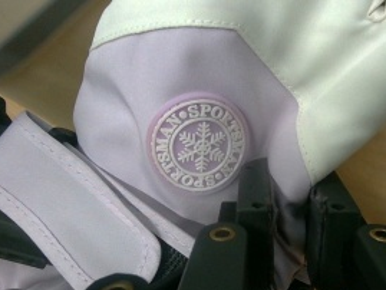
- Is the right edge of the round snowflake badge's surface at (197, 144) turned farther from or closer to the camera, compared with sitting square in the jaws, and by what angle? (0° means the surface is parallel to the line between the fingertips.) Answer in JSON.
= {"direction": "farther", "degrees": 12}
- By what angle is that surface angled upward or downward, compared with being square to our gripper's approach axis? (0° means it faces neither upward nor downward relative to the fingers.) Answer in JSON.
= {"direction": "down", "degrees": 1}
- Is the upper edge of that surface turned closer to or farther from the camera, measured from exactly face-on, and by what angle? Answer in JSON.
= {"direction": "closer", "degrees": 14}
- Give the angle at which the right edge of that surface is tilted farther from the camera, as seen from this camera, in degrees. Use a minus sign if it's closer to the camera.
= 2
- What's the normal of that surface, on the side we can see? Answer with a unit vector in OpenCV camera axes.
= [0.02, 0.24, -0.97]
